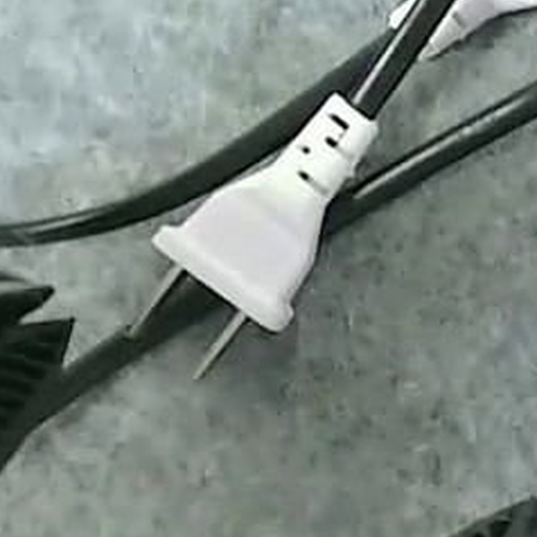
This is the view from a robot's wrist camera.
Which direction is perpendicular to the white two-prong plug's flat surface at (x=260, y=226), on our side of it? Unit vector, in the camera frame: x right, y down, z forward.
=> (-0.11, -0.22, -0.97)
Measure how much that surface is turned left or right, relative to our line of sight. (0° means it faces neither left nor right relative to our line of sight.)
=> left by 7°
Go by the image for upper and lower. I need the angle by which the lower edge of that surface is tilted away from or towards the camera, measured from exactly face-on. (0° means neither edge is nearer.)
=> towards the camera by 15°
